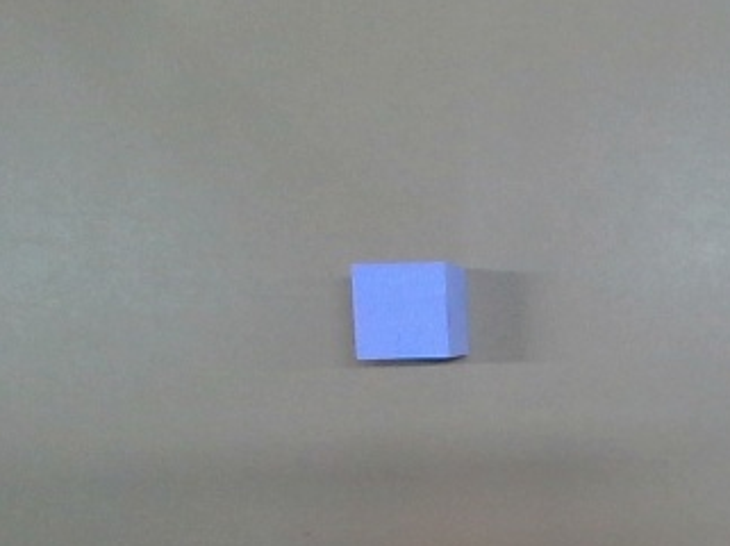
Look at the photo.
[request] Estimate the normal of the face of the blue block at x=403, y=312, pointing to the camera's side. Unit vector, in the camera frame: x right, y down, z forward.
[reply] [-0.31, -0.06, -0.95]
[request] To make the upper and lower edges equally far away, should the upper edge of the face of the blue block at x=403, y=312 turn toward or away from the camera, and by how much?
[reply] turn it toward the camera by 1°
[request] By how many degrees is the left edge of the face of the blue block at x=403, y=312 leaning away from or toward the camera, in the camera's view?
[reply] away by 16°
